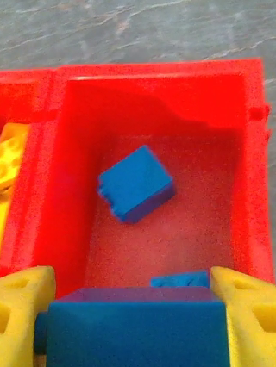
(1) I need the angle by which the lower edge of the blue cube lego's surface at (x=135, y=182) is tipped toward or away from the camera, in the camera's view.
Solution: toward the camera by 18°
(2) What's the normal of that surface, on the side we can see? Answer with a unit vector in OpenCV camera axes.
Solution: [-0.16, -0.29, -0.94]
